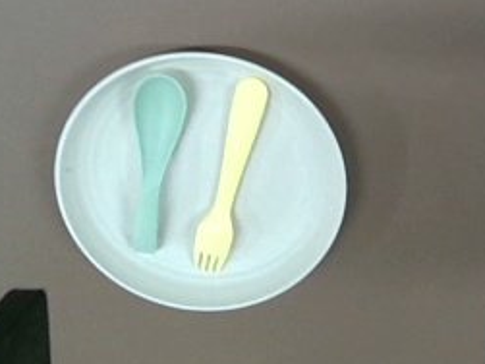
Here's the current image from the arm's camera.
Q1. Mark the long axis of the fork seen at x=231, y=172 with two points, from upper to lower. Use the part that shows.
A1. x=256, y=78 and x=206, y=271

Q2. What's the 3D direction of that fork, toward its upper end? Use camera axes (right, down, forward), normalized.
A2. x=0.23, y=-0.86, z=-0.46

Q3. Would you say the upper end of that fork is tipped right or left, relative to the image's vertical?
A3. Right

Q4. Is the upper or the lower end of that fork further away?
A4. The lower end

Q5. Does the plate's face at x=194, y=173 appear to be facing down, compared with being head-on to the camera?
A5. Yes

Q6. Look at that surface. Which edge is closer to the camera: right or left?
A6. The right edge

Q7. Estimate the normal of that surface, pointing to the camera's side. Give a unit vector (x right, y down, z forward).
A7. x=-0.10, y=0.45, z=-0.89

